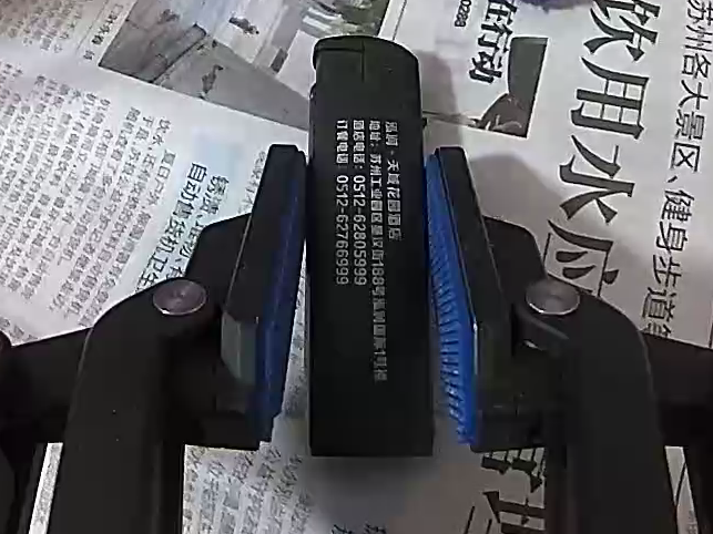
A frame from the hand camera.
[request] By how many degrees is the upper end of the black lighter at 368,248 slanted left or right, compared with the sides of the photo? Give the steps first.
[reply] Ends: upper 366,38; lower 370,456
Result: left by 1°
